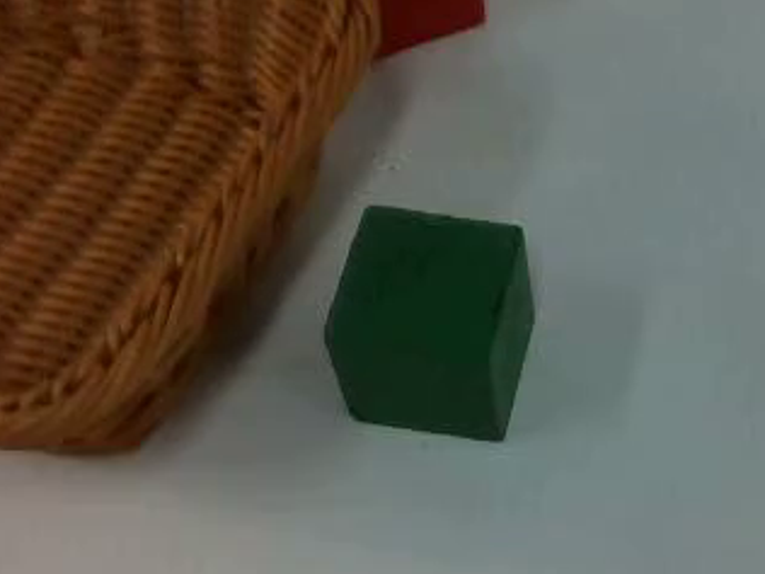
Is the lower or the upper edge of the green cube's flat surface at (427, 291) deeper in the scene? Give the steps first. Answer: Normal (right, down, forward): x=-0.18, y=-0.57, z=-0.80
Result: Upper.
